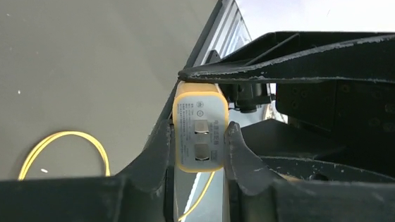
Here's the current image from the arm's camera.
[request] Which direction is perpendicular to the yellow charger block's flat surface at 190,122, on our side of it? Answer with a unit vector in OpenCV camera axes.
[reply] (0.02, 0.15, -0.99)
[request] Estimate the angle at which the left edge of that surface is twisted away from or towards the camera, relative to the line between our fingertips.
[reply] 3° towards the camera
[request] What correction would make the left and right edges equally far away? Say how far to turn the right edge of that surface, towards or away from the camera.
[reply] 0°
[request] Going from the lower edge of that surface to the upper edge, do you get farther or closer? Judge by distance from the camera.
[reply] Closer
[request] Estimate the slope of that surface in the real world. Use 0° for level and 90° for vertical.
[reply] 57°
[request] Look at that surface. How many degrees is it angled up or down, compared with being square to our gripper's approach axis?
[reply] 45° up
